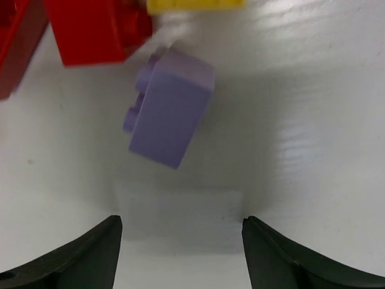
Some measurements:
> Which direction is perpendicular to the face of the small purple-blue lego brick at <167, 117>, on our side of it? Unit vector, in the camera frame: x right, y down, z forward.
(-0.09, 0.45, -0.89)
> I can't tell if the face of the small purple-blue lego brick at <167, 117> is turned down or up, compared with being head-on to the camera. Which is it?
Down.
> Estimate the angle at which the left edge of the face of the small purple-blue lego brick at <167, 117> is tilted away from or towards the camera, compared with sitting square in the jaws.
Away by 7°.
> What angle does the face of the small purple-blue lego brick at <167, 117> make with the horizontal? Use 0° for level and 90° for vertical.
2°.
